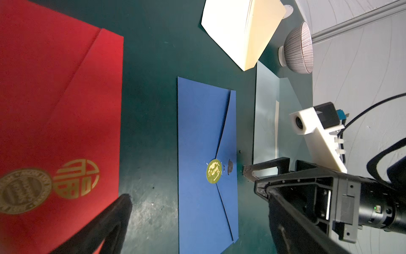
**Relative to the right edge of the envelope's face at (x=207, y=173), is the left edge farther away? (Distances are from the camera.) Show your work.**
Normal (right, down, forward): (0.67, -0.02, -0.74)
Result: no

